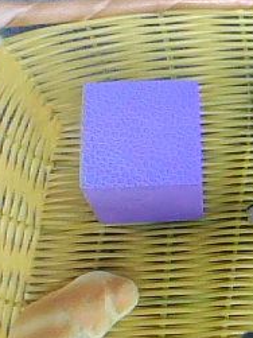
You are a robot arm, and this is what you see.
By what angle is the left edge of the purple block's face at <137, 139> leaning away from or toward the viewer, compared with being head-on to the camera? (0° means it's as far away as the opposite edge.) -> Away from the viewer by 8°
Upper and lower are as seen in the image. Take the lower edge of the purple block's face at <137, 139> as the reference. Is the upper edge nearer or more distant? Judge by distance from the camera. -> More distant
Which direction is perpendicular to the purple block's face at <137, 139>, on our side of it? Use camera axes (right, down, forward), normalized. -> (-0.14, -0.40, -0.90)
